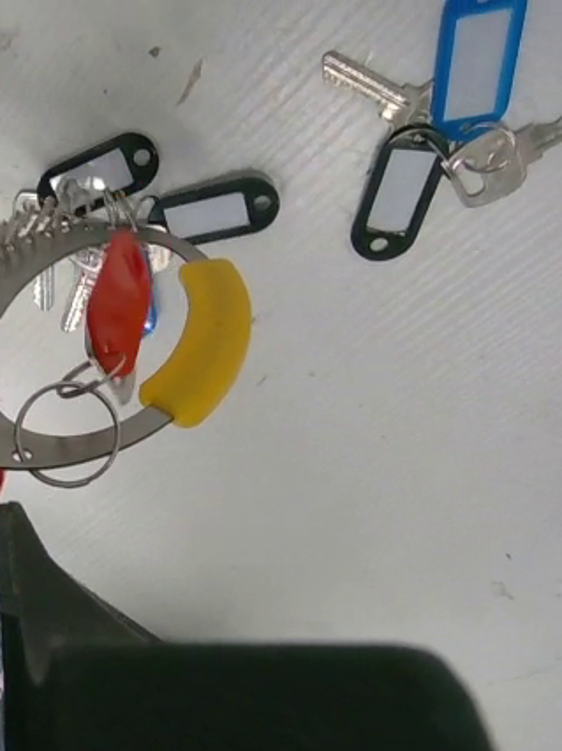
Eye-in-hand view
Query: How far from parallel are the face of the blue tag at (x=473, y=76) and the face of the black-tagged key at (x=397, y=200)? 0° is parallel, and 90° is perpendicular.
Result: 6°
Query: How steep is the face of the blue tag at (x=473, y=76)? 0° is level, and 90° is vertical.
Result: 2°
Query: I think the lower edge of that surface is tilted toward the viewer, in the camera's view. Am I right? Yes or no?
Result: No
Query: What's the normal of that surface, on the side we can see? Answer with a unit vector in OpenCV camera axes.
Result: x=0.07, y=0.51, z=-0.85
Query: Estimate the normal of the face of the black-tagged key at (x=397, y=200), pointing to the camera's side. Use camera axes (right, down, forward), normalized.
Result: x=-0.01, y=0.57, z=-0.82
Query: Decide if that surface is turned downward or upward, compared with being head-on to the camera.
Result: Downward
